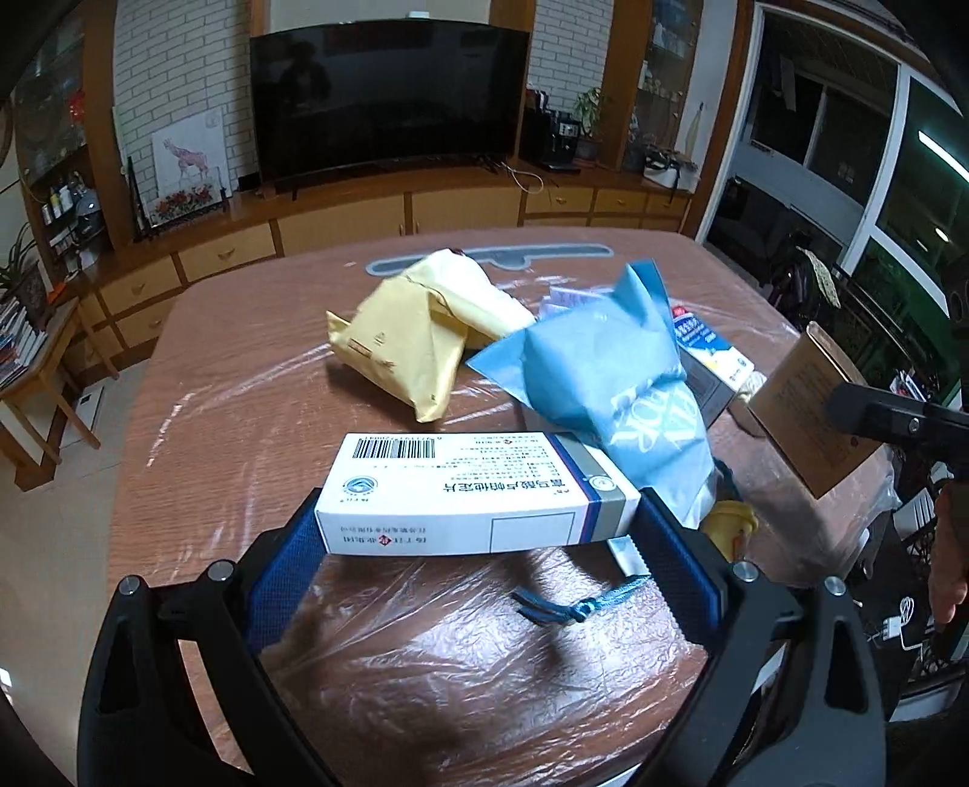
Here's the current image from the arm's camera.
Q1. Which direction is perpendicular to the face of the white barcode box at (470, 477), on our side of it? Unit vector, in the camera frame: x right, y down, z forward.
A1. [0.05, -0.94, -0.33]

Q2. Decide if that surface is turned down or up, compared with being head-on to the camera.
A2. Up.

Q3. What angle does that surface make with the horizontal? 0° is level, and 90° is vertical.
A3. 29°.

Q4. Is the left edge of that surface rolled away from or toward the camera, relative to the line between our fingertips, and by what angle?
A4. 2° toward.

